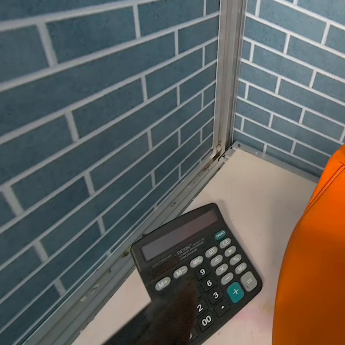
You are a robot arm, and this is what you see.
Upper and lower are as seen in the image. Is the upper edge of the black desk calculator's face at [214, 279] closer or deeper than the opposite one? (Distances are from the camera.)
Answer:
Deeper.
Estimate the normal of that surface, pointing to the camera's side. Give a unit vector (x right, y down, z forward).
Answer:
x=0.04, y=-0.65, z=-0.76
